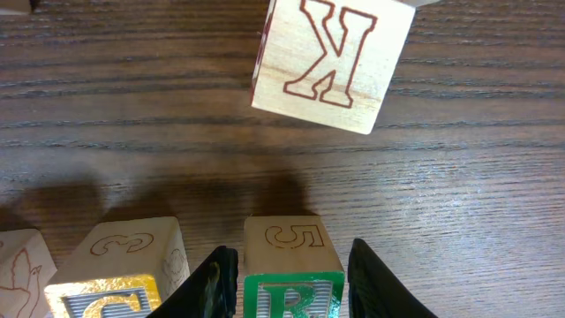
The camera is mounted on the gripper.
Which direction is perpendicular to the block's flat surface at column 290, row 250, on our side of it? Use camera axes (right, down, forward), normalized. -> (0.03, -0.94, -0.33)
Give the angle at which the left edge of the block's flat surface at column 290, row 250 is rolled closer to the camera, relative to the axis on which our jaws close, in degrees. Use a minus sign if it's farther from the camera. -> 1
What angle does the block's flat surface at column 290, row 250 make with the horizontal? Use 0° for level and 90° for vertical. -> 89°
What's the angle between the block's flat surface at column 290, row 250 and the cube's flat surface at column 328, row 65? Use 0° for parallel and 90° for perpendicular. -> 88°
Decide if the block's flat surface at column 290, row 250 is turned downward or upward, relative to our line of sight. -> up
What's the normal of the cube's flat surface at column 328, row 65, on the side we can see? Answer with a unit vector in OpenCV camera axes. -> (0.11, 0.37, -0.92)
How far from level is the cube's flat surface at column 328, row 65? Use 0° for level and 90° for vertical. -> 1°
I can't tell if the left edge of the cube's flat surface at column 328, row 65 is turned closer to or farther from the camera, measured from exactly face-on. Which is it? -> closer
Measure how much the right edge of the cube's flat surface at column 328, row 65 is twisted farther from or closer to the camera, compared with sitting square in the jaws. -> farther by 6°
